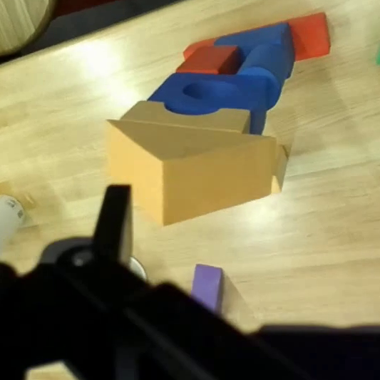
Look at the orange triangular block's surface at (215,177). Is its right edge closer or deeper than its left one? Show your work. Normal (right, down, forward): x=0.52, y=0.33, z=-0.79
Result: Deeper
